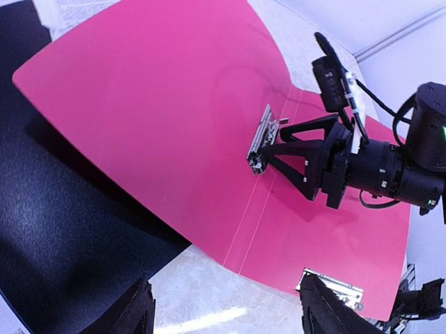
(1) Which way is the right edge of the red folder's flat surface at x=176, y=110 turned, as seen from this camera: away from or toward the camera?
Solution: away
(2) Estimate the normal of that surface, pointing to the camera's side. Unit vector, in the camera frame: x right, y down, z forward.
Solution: [0.77, -0.04, -0.64]
